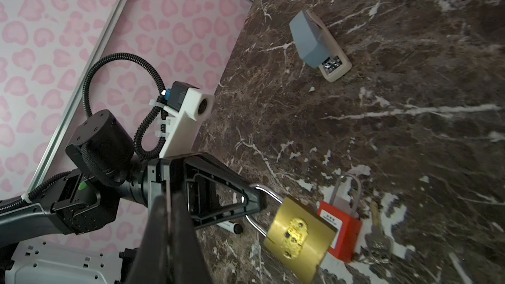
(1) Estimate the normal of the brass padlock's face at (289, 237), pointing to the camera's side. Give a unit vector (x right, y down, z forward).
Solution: x=-0.65, y=-0.18, z=-0.74
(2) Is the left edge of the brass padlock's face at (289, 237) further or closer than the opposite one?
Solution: Further.
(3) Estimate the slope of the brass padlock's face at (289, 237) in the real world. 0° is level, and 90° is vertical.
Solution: 14°.
